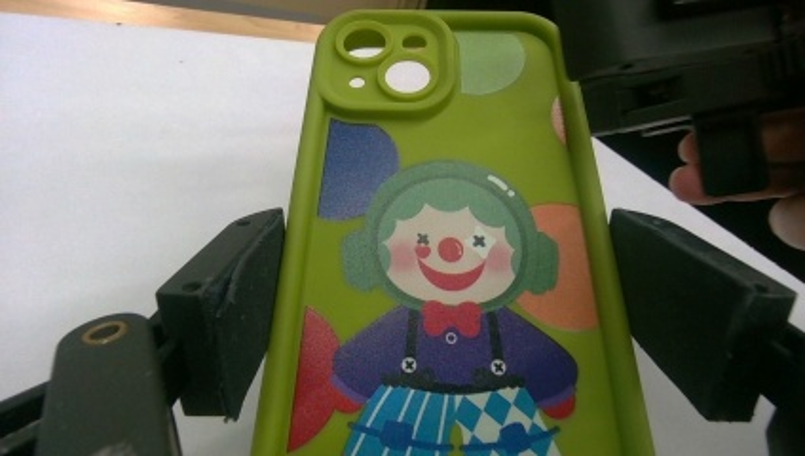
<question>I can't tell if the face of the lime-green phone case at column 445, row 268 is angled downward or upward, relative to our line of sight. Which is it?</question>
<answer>Upward.</answer>
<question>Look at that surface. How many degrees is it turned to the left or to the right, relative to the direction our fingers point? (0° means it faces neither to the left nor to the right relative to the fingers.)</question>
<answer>0 degrees.</answer>
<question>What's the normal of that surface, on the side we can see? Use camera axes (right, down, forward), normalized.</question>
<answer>(0.00, -0.42, -0.91)</answer>
